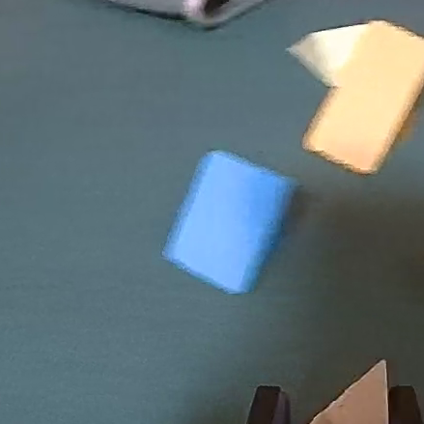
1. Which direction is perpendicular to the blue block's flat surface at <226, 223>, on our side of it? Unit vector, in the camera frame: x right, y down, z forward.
(-0.41, -0.08, -0.91)
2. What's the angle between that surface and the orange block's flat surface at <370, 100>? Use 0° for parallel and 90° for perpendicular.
2°
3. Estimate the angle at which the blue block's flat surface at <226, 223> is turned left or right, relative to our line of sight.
23° left
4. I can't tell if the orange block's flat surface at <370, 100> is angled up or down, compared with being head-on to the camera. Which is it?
Up
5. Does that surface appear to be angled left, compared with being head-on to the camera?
Yes
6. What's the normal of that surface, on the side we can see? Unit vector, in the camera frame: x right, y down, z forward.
(-0.44, -0.07, -0.90)
